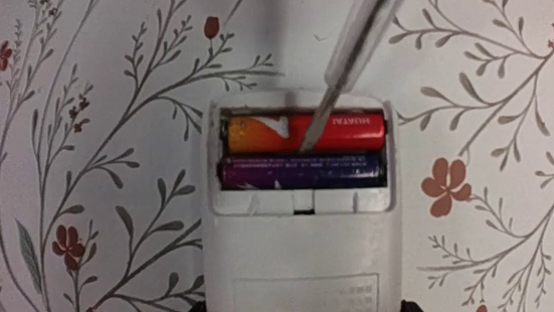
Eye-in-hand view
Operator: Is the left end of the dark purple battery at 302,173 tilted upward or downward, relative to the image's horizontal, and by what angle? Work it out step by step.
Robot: Ends: left 219,171; right 384,173
Result: 0°
